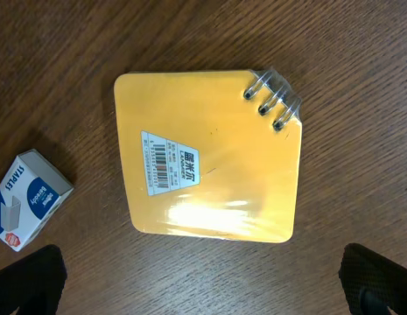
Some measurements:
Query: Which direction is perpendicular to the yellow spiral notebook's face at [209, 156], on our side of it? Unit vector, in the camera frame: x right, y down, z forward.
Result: [-0.18, 0.33, -0.93]
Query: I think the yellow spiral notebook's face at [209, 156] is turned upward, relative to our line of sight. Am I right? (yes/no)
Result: No
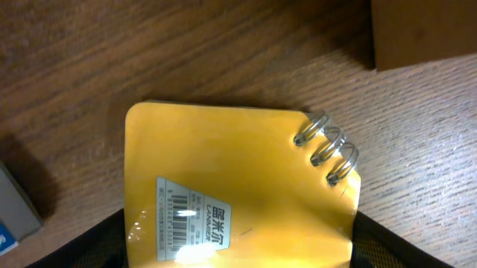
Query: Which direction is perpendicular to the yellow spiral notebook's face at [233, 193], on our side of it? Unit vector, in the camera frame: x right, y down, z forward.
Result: [0.01, 0.04, -1.00]
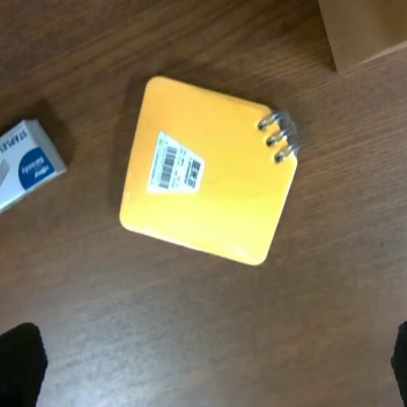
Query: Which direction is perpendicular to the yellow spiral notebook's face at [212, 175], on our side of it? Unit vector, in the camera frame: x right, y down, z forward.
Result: [-0.14, 0.25, -0.96]
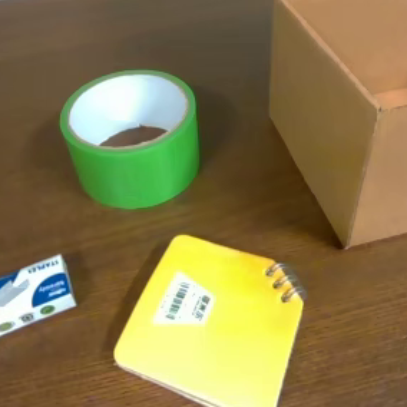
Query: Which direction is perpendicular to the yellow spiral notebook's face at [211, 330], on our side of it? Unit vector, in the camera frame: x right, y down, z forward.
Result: [-0.08, -0.62, -0.78]
